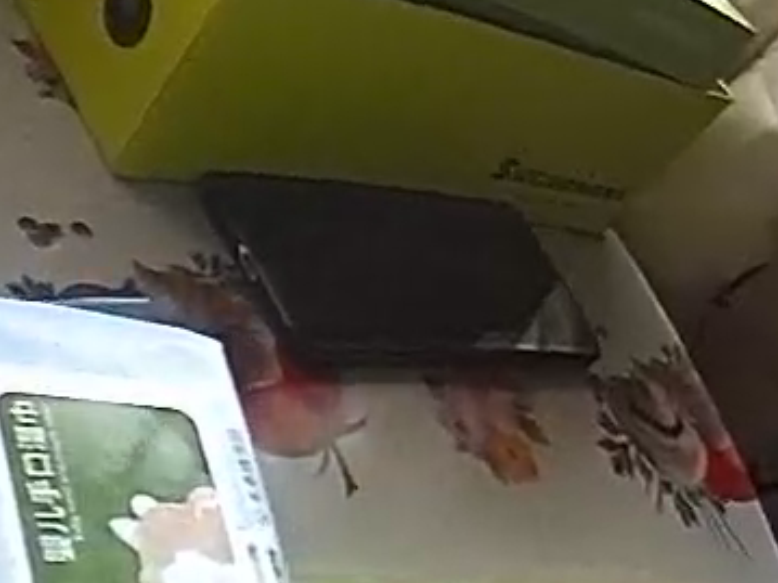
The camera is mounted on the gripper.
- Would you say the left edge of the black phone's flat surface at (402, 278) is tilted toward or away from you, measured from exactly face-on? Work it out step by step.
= Normal (right, down, forward): [0.57, -0.60, -0.56]
Result: toward
